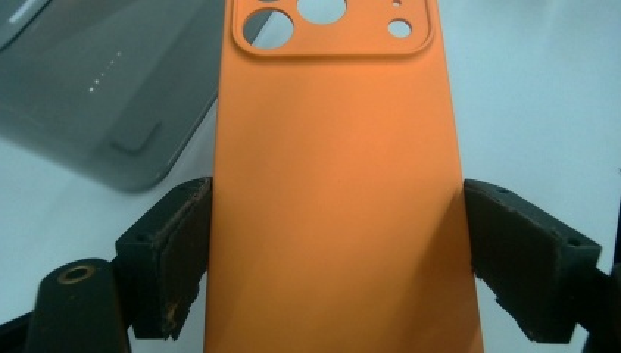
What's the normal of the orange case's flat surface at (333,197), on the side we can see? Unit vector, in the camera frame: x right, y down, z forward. x=0.01, y=-0.22, z=-0.97
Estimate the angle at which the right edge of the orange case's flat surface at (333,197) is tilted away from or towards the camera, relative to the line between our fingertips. 0 deg.
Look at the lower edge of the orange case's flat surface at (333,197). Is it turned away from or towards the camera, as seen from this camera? Towards.
